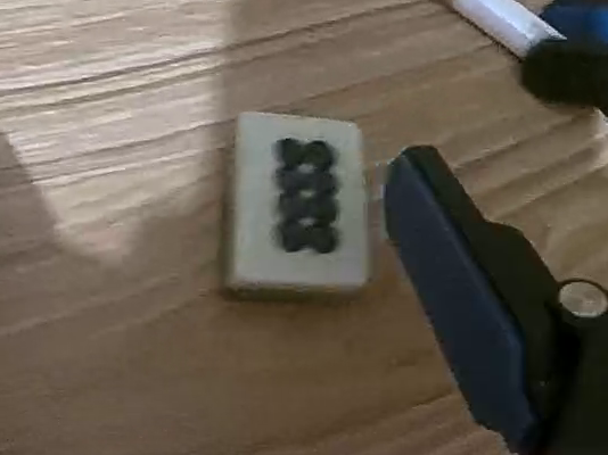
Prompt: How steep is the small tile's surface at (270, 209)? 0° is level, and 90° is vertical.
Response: 1°

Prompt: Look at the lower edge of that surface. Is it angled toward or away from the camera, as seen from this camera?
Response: toward

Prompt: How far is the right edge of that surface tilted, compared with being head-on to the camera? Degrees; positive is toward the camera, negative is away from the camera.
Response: -17

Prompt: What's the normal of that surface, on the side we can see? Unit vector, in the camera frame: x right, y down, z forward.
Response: [0.32, -0.33, -0.89]

